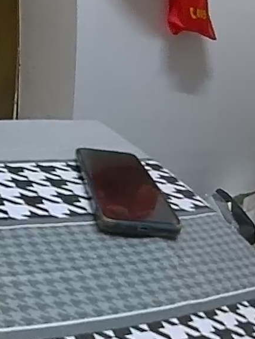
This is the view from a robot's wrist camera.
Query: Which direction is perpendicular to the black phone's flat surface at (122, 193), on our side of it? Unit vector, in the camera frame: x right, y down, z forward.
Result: (0.19, -0.91, -0.37)
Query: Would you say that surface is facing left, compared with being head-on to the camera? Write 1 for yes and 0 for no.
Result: 0
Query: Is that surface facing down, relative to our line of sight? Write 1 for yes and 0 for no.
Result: 0
